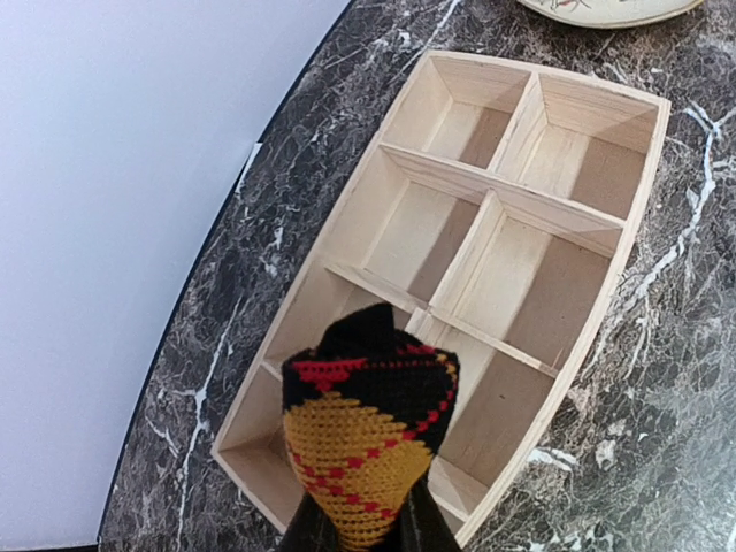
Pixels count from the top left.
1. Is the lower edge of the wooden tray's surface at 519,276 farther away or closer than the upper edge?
Closer.
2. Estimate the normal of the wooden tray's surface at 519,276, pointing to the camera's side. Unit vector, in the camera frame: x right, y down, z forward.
(-0.46, -0.25, -0.85)
